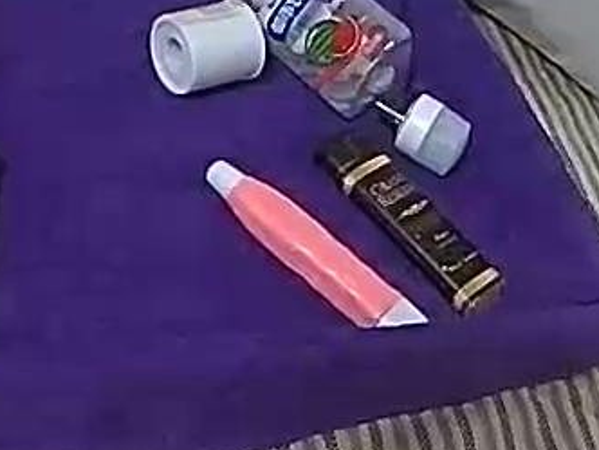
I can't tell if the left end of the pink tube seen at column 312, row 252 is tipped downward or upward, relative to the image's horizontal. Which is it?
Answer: Up
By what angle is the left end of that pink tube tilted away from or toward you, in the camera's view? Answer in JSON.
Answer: {"direction": "away", "degrees": 12}
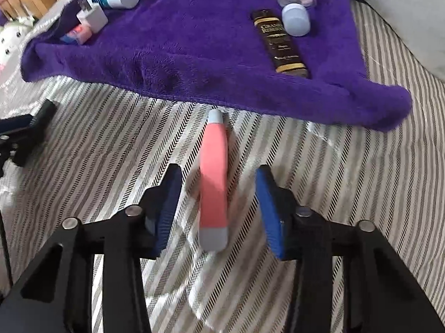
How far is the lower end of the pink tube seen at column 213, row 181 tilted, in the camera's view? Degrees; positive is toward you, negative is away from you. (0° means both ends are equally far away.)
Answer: 12
